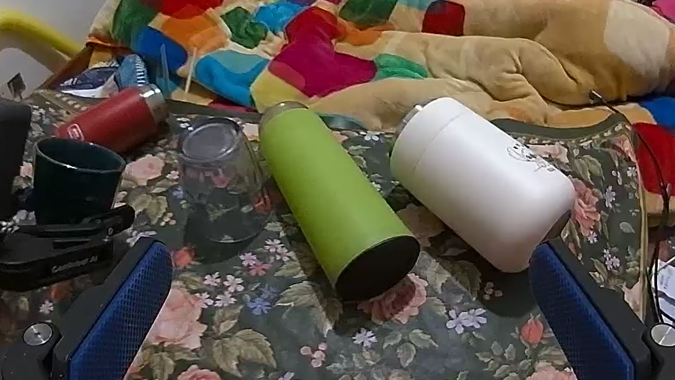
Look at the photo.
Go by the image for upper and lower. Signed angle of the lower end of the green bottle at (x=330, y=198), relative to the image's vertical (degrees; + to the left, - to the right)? -32
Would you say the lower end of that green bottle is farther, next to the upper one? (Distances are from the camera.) nope
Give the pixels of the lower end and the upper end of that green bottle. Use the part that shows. (x=387, y=290) and (x=274, y=105)
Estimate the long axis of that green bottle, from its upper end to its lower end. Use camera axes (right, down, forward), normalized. (0.43, 0.67, -0.61)
